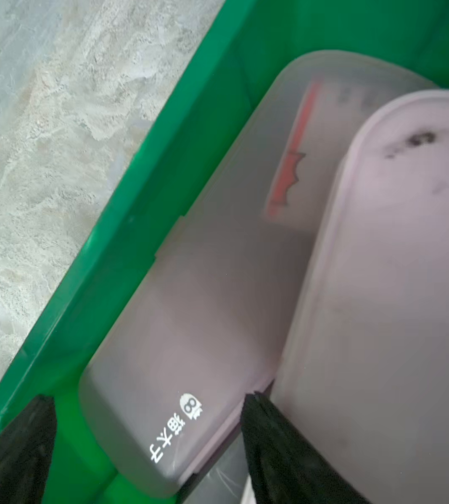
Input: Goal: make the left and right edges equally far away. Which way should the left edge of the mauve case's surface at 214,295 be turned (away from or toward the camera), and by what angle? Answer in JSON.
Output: {"turn": "toward", "degrees": 10}
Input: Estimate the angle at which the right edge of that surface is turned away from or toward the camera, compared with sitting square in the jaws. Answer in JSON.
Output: {"direction": "toward", "degrees": 25}
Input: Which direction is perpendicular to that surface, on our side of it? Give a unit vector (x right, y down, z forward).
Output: x=-0.14, y=-0.05, z=-0.99
